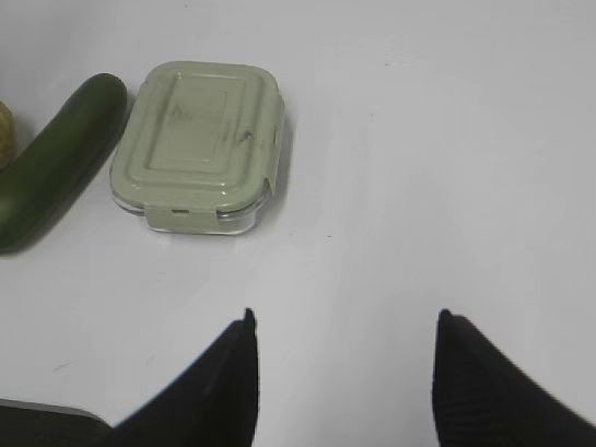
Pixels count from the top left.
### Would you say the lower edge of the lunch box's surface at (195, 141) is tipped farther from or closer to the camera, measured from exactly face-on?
Closer

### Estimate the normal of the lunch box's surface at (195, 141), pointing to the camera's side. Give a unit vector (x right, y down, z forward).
[-0.04, -0.58, -0.81]

